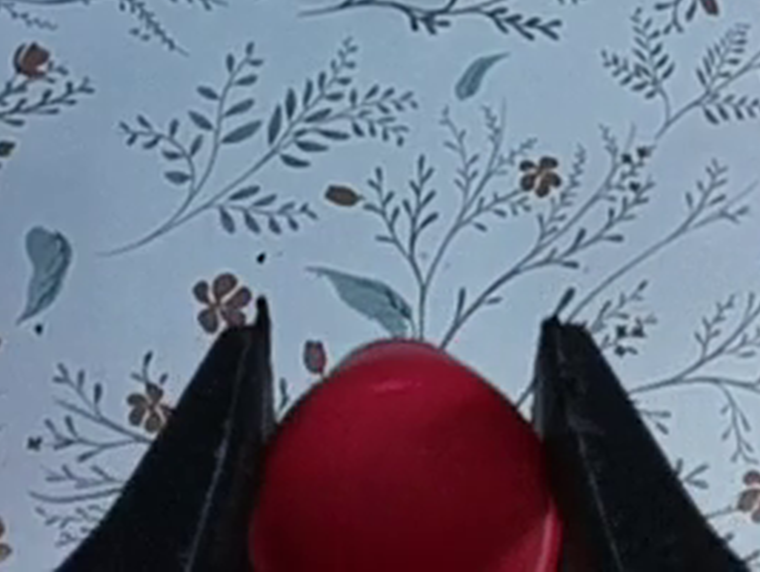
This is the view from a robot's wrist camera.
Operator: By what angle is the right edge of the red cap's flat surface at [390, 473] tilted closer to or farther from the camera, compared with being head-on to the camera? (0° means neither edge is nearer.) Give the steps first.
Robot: Normal (right, down, forward): x=-0.03, y=-0.27, z=-0.96
Result: 1° closer
